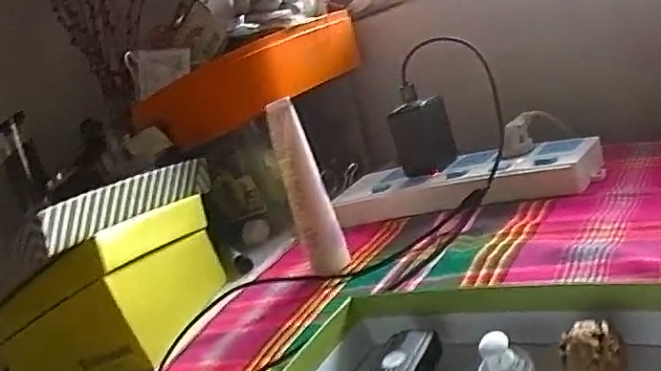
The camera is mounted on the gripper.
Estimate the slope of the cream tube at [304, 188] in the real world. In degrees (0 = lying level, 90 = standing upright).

86 deg.

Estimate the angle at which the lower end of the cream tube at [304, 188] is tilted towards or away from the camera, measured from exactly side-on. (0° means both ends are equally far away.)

Away by 9 deg.

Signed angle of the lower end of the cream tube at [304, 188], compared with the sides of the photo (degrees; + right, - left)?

18

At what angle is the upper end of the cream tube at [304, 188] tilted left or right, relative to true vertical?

Right by 3 deg.

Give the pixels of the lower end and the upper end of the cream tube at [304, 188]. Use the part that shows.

[335, 276] and [277, 99]

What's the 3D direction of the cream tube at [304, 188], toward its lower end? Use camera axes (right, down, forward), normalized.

x=0.34, y=0.92, z=0.17

